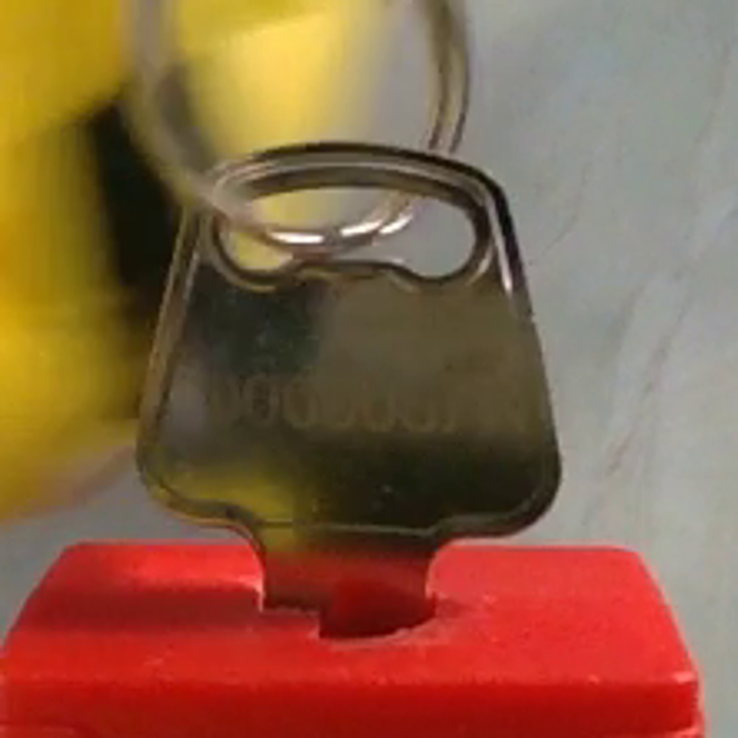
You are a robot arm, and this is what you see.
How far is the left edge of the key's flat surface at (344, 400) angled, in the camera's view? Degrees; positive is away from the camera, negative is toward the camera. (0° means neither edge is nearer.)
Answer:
-1
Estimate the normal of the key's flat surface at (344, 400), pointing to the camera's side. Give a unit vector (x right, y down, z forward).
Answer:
(0.03, -0.02, -1.00)
